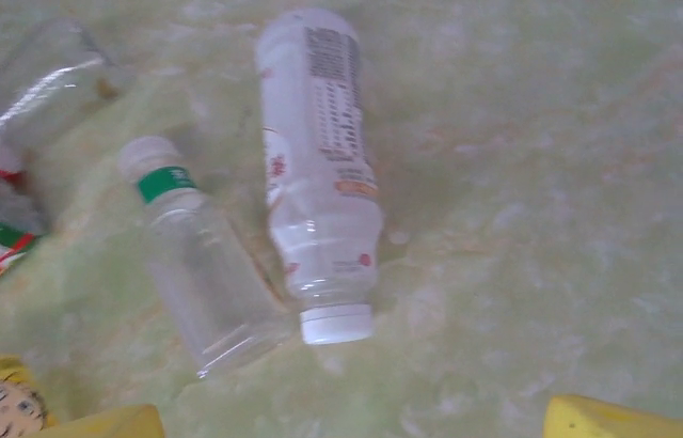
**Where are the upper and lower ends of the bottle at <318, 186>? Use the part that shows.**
<297, 10> and <337, 342>

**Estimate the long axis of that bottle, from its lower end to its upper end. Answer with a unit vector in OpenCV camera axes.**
(-0.12, -0.96, 0.24)

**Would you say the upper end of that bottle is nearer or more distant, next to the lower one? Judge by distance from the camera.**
More distant

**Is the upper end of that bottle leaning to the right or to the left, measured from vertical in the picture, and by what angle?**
7 deg left

